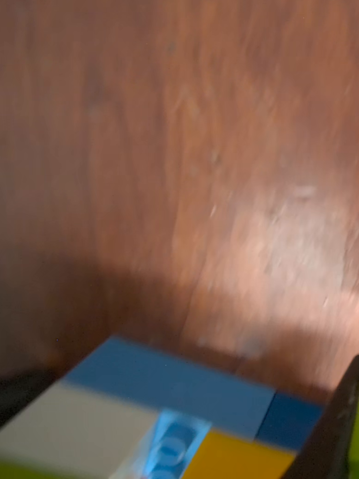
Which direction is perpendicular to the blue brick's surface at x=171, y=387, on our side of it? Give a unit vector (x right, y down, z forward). [0.15, -0.81, -0.57]
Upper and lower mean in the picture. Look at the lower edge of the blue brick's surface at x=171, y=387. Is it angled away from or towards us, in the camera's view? towards
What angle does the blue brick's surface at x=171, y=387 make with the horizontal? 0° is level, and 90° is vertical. 90 deg
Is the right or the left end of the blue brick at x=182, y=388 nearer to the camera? right
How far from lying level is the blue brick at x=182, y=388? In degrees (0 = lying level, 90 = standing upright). 1 deg
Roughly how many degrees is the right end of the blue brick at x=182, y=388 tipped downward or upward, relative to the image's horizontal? 19 deg down
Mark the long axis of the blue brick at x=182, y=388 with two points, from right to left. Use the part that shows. x=264, y=416 and x=84, y=354
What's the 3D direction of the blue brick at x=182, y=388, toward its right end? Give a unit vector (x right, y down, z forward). [0.81, 0.43, -0.40]
